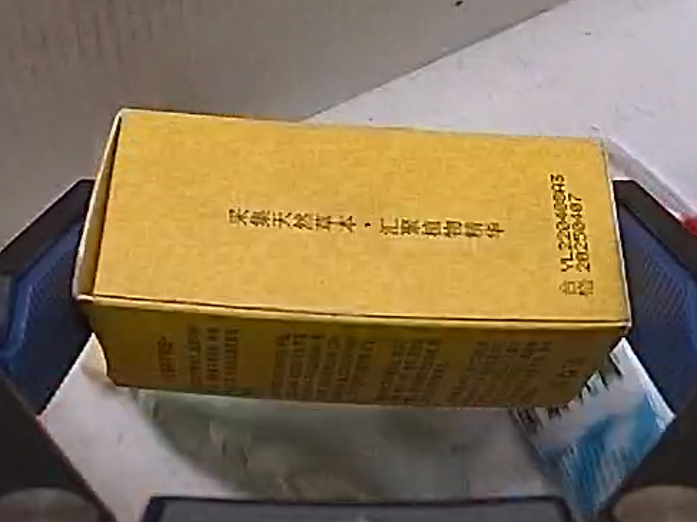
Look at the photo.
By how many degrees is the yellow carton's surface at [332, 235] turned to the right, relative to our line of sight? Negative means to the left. 5
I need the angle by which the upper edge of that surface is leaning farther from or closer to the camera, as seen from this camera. 30° farther from the camera.
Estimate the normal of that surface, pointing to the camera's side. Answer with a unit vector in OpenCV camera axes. x=0.08, y=-0.49, z=-0.87
